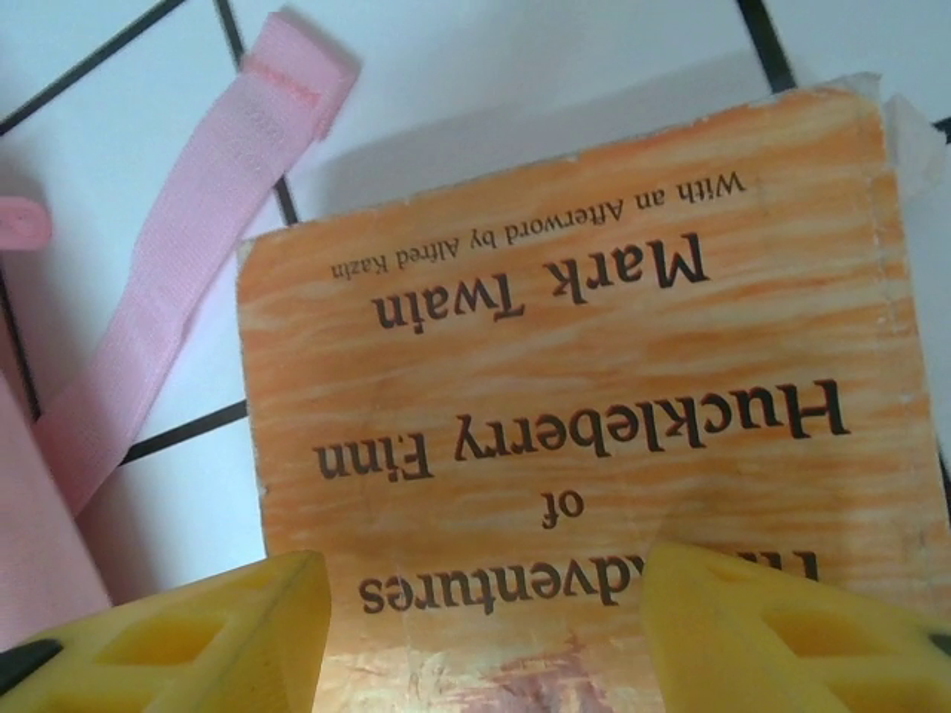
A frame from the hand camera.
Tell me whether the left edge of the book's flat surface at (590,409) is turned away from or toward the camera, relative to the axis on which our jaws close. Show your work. Normal (right, down, forward): x=-0.24, y=0.01, z=-0.97
Line between the fingertips: x=1.00, y=-0.02, z=-0.01
Result: away
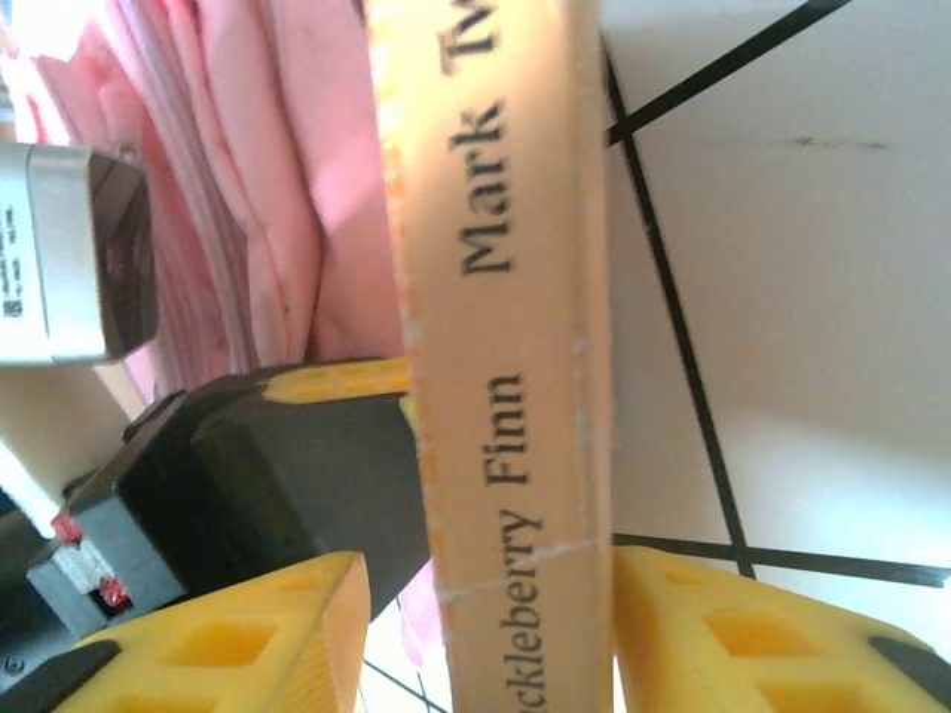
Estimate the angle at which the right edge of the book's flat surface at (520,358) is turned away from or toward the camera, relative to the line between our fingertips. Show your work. Normal (right, down, forward): x=-0.15, y=0.31, z=-0.94
Line between the fingertips: x=1.00, y=-0.02, z=-0.01
Result: 8 deg toward
